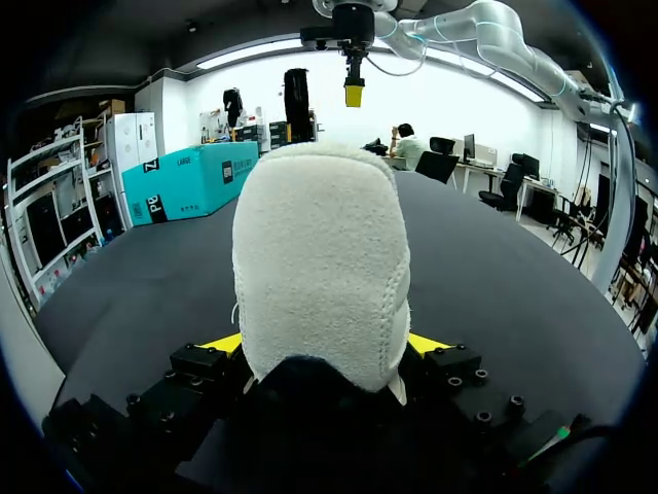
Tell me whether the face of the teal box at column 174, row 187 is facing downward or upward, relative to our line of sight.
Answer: Down
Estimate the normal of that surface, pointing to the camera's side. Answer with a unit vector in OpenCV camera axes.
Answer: [0.02, 0.47, -0.88]
